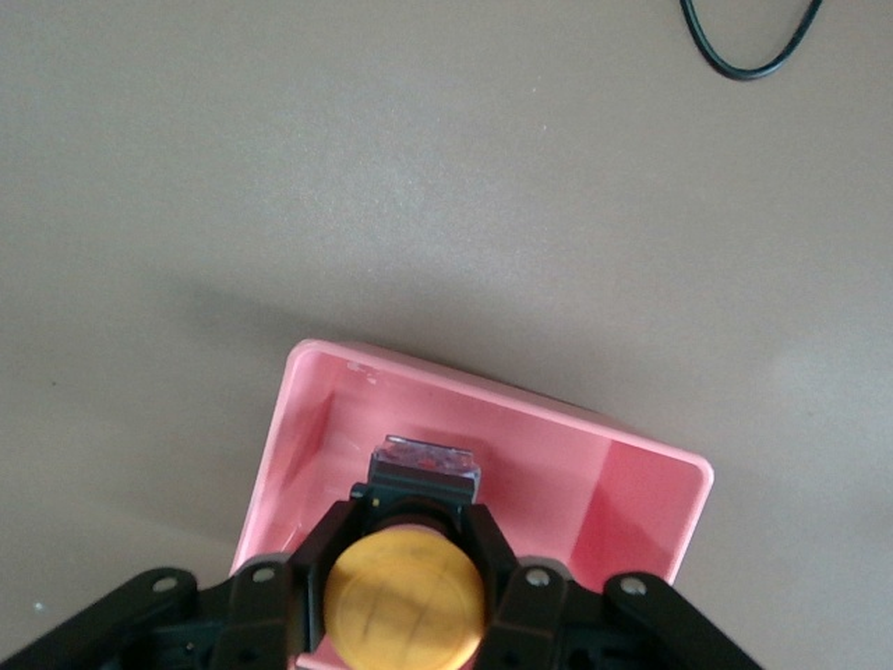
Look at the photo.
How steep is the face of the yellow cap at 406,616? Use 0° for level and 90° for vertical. 6°
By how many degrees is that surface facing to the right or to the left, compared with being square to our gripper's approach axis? right by 1°
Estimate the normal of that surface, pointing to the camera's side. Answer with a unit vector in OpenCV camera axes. x=0.02, y=0.01, z=-1.00
